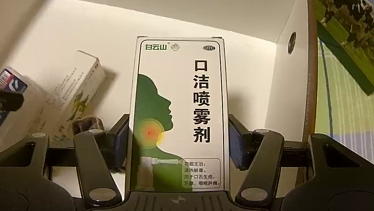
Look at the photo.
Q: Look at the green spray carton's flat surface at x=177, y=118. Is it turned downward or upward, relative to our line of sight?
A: Upward.
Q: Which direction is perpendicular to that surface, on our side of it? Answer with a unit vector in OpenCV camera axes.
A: [0.02, -0.29, -0.96]
